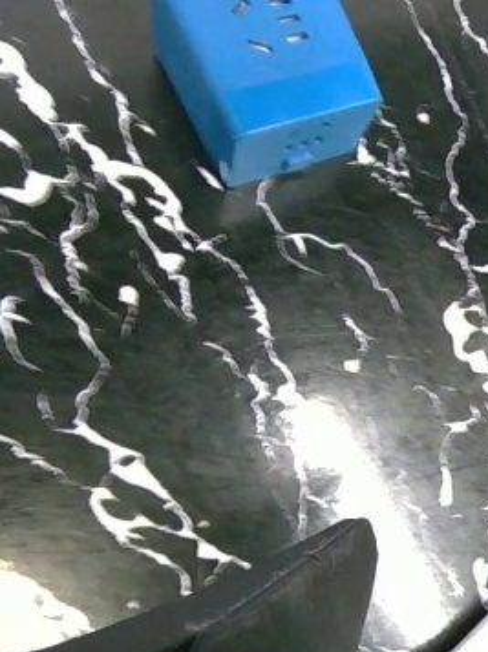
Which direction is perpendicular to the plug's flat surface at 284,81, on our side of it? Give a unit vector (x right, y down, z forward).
(0.07, -0.12, -0.99)
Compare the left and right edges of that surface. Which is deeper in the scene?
right
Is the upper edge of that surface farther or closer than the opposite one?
farther
